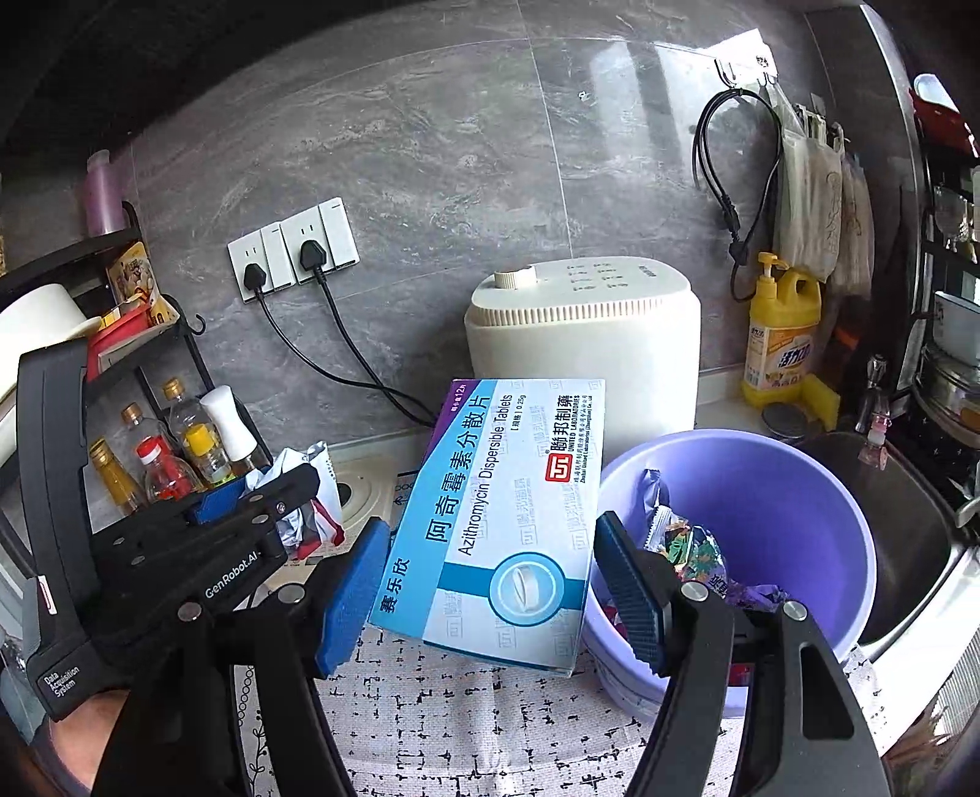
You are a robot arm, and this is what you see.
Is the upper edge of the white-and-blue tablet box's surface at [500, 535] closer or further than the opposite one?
further

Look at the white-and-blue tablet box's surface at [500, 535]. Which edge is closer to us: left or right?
right

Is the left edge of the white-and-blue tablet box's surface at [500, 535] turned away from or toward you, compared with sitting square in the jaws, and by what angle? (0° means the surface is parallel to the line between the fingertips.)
away by 13 deg

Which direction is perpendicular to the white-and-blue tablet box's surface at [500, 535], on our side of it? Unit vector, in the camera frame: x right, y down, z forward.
x=-0.21, y=-0.68, z=-0.70

